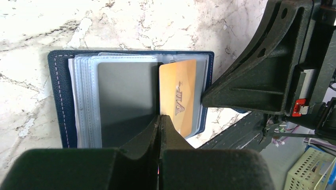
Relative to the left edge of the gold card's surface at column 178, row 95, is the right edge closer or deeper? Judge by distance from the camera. Deeper
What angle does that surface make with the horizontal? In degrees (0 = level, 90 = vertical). 13 deg
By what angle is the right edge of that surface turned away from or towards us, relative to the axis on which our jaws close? Away by 48 deg
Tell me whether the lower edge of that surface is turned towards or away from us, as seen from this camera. Away
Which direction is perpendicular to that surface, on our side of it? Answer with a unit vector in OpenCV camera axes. (0.75, 0.20, -0.63)
